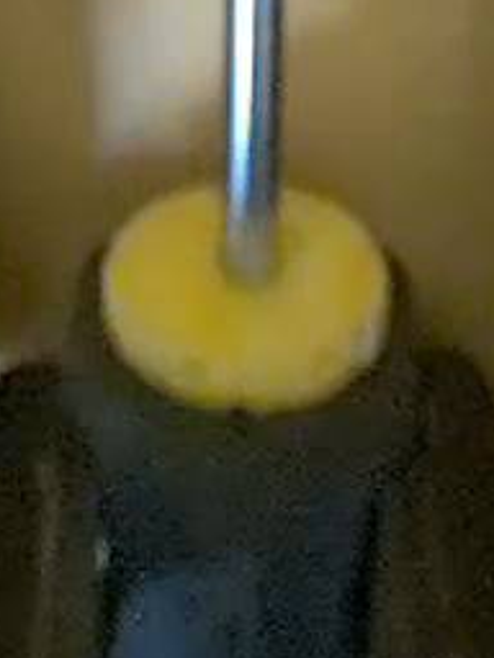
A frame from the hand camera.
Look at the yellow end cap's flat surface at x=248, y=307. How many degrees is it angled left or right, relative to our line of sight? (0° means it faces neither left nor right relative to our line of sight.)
right by 2°
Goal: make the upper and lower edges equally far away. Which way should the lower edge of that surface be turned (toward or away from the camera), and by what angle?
turn it away from the camera by 31°
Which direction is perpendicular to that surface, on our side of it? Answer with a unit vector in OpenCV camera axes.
[0.03, -0.51, -0.86]
